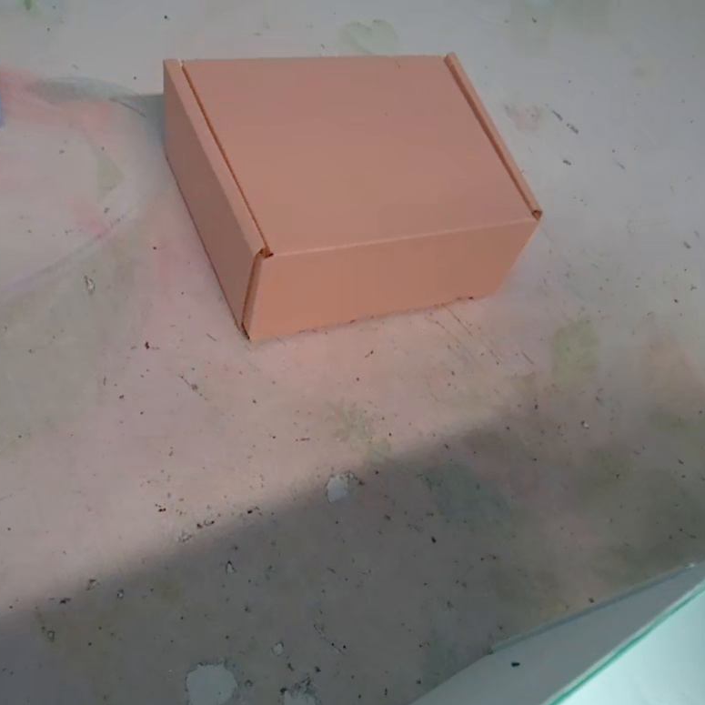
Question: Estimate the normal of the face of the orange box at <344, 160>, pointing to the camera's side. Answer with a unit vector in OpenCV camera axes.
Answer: (0.32, -0.61, -0.72)

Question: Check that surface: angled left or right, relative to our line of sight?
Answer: right

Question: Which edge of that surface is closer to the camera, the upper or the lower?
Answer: lower

